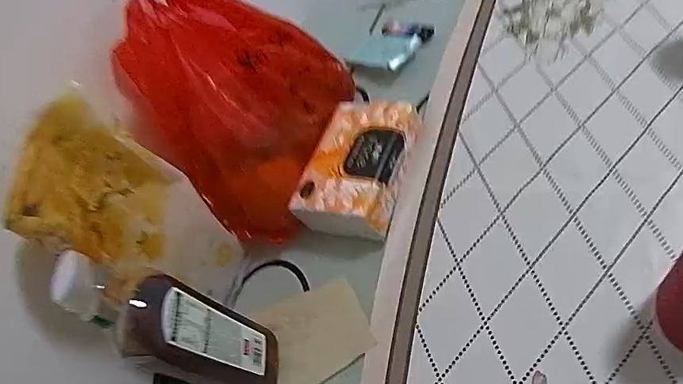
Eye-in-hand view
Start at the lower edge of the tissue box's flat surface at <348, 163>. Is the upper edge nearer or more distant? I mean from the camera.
more distant

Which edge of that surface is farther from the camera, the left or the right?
left

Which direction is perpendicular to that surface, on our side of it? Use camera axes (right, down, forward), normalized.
x=-0.46, y=-0.51, z=-0.73

